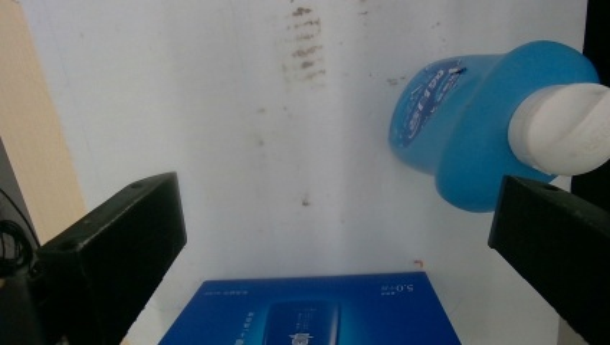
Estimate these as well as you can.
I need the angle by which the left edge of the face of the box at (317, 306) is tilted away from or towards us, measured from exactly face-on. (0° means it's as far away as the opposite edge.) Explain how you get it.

Normal (right, down, forward): (-0.10, -0.97, -0.23)
Result: Away from us by 8 degrees.

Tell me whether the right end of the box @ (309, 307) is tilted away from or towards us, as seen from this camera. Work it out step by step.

Ends: right (452, 303); left (165, 310)
Axis, left to right (right, down, forward): (0.99, -0.08, -0.11)
Result: Towards us.

